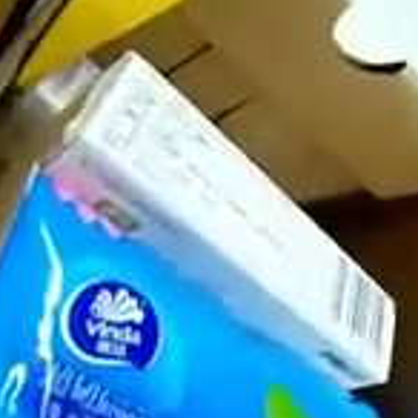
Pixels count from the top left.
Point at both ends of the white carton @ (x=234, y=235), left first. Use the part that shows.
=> (x=77, y=106) and (x=394, y=368)
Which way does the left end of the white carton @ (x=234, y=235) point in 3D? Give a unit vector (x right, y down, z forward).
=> (-0.70, -0.58, -0.42)
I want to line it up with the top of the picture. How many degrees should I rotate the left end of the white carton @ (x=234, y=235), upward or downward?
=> turn it 40° down
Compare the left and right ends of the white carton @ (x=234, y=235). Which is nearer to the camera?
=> left
